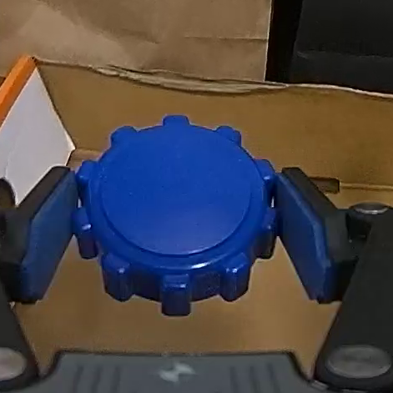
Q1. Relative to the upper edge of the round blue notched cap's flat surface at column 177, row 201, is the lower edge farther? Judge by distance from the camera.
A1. No.

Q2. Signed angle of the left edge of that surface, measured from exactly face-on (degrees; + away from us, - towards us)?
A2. 4

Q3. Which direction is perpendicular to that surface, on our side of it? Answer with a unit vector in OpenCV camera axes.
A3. [-0.04, -0.58, -0.82]

